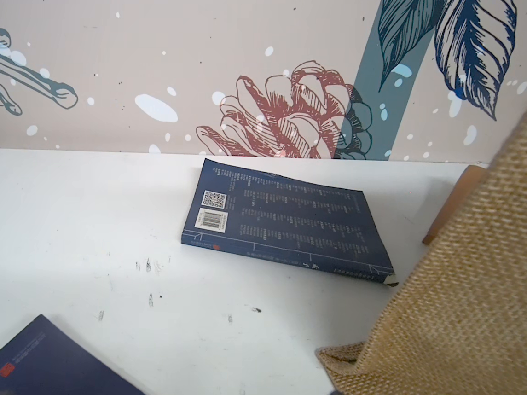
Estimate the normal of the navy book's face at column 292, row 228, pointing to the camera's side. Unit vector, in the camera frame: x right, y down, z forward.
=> [0.20, -0.82, -0.53]
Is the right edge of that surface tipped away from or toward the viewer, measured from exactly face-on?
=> away
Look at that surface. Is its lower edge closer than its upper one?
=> yes
